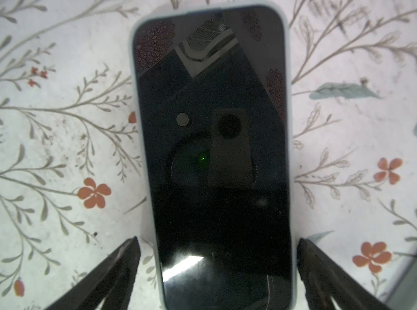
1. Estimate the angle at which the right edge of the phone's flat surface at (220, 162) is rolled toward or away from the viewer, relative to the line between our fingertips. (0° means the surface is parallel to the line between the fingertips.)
3° toward
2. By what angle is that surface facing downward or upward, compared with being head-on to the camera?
11° down
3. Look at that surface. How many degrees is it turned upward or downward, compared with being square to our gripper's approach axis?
20° up
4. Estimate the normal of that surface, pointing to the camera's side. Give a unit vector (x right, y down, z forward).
(-0.10, 0.14, -0.98)
